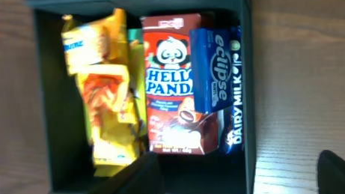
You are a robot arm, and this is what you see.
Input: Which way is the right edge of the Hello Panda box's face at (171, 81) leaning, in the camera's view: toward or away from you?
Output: Toward.
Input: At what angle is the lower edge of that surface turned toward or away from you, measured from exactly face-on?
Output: 5° away.
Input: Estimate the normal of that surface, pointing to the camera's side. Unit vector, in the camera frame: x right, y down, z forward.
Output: (-0.32, 0.14, -0.94)
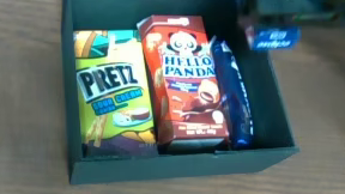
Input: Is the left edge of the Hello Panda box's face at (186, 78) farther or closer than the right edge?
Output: Closer.
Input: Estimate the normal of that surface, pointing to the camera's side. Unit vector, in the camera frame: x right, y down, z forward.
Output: (0.34, -0.44, -0.83)
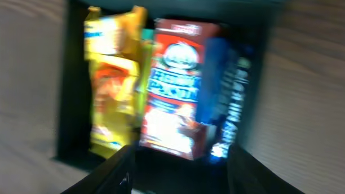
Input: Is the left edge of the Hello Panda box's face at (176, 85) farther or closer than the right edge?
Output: Farther.
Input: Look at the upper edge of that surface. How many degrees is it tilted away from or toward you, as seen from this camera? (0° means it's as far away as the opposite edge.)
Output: 3° toward.
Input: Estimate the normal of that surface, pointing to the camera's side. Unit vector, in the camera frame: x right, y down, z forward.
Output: (-0.26, 0.11, -0.96)
